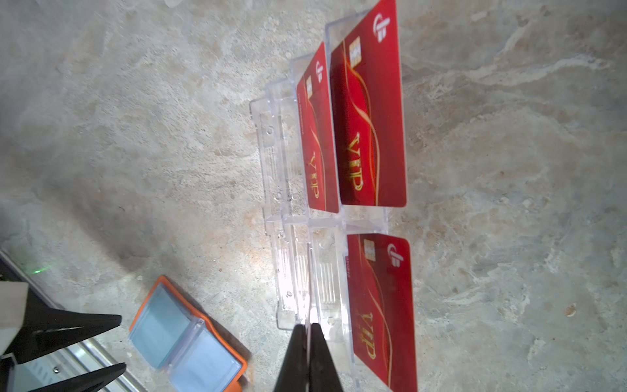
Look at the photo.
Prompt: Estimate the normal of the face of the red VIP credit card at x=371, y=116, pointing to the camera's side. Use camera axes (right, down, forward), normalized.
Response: x=-0.87, y=0.16, z=-0.46

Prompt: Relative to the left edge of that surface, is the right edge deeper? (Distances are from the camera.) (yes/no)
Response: No

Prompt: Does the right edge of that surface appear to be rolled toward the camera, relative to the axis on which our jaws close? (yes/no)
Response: Yes

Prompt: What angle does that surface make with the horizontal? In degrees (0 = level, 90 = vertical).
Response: 52 degrees

